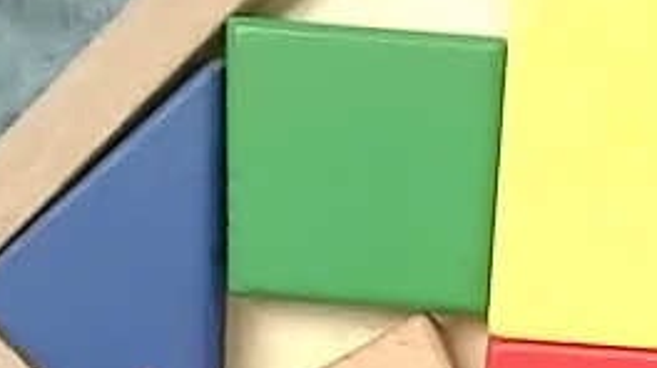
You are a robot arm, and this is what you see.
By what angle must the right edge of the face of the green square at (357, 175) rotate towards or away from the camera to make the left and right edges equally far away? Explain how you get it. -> Normal (right, down, forward): (-0.16, 0.08, -0.98)
Result: turn it 8° away from the camera
